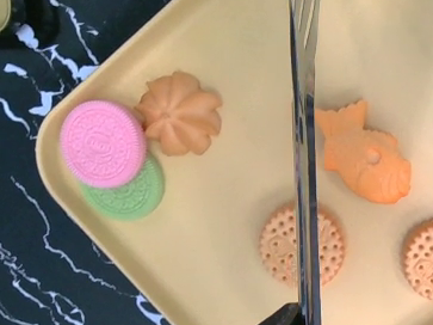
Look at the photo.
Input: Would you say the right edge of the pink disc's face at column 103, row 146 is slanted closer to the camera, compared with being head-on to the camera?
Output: yep
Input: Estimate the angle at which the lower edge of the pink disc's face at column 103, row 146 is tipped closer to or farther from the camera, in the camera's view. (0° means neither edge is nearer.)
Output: closer by 4°
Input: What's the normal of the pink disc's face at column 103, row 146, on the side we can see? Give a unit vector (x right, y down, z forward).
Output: [-0.41, -0.04, -0.91]
